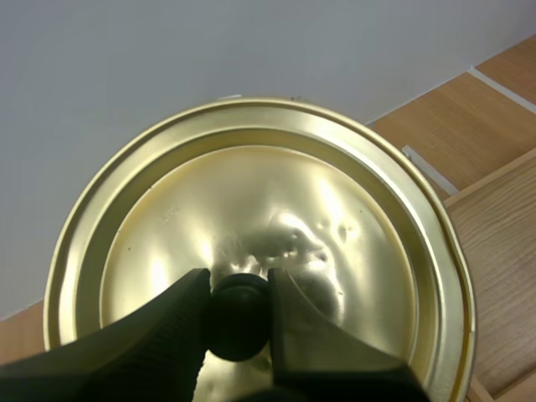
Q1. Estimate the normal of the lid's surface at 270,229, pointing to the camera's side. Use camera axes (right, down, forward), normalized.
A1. (-0.11, -0.07, -0.99)

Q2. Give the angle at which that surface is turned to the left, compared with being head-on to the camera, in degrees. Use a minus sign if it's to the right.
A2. 6

